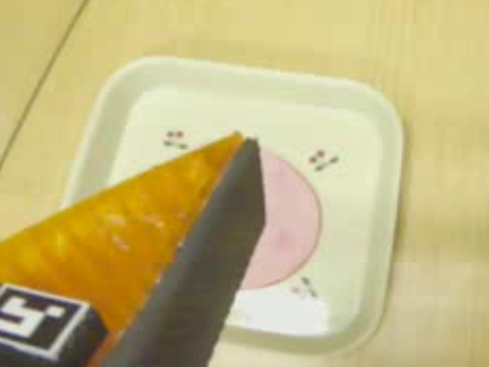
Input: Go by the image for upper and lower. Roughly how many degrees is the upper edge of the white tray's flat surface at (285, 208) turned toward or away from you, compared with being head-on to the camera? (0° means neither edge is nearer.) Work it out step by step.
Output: Normal (right, down, forward): (-0.23, -0.26, -0.94)
Result: 13° away from me.
